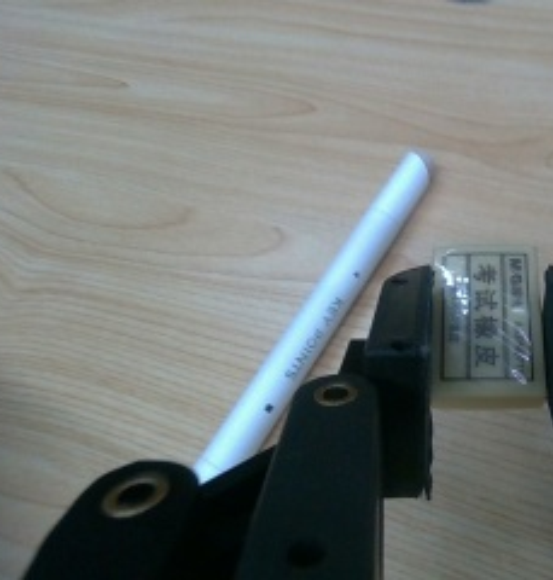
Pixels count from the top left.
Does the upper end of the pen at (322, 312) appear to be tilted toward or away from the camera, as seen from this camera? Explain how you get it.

Ends: upper (425, 156); lower (208, 485)
Axis, lower to upper (right, down, forward): (0.55, -0.82, 0.17)
Result: away

